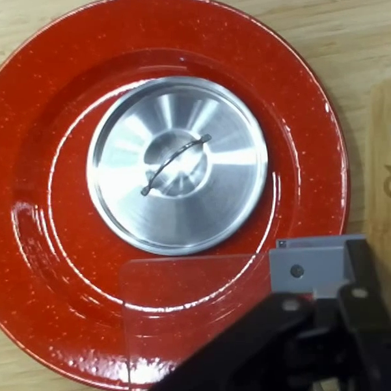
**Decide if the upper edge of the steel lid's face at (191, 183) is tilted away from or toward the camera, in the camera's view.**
Away

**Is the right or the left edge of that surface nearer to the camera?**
Right

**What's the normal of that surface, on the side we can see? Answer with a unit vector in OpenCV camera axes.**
[-0.29, -0.15, -0.95]

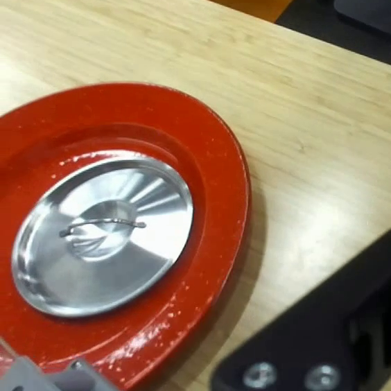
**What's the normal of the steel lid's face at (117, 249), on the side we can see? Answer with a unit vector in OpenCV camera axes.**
[-0.37, -0.45, -0.81]

